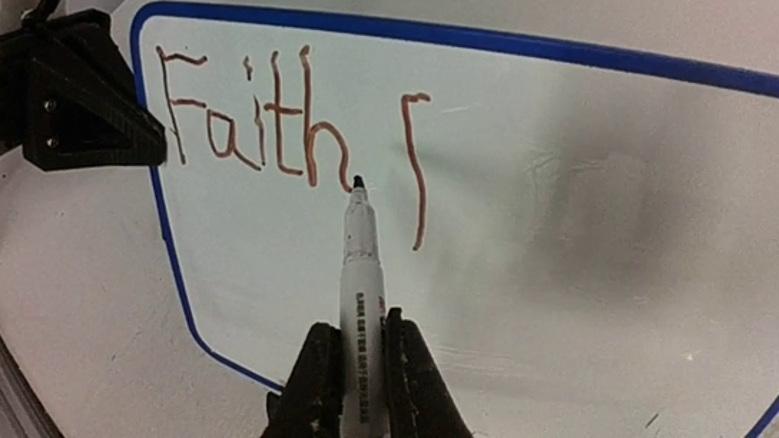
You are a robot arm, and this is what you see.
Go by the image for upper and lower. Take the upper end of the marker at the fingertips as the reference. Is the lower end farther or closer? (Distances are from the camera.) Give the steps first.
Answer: Ends: lower (363,437); upper (362,176)
Axis, upper to lower (right, down, forward): (0.05, 0.60, -0.79)
Result: Closer.
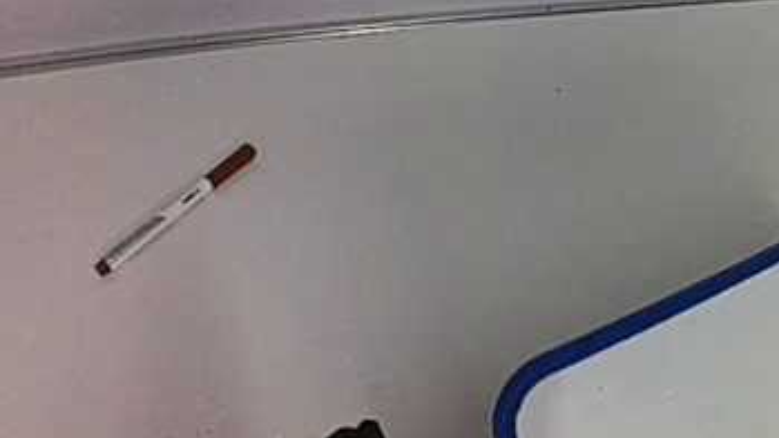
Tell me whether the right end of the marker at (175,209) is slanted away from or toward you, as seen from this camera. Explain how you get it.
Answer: Ends: right (254,148); left (98,271)
Axis, left to right (right, down, forward): (0.67, -0.60, 0.44)
Result: Away.
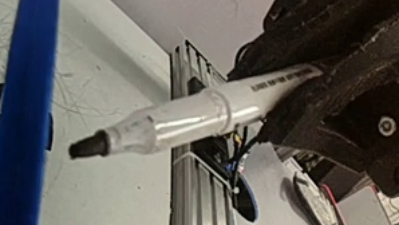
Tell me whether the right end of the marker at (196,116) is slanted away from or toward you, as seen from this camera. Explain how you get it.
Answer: Ends: right (321,69); left (69,157)
Axis, left to right (right, down, forward): (0.70, -0.23, 0.68)
Result: Away.
